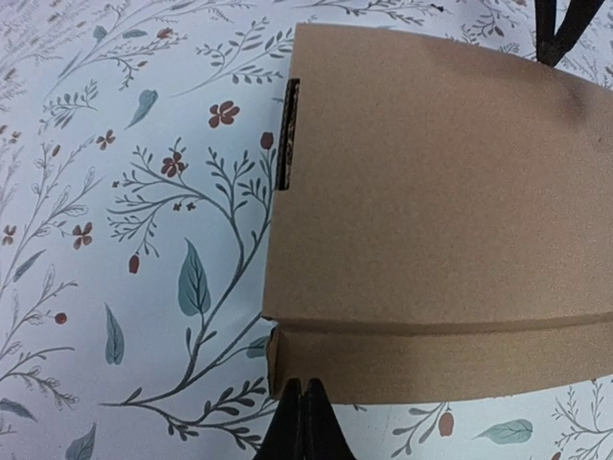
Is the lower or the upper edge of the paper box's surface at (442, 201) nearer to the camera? Lower
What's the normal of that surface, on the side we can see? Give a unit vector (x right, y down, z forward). x=-0.01, y=-0.31, z=-0.95
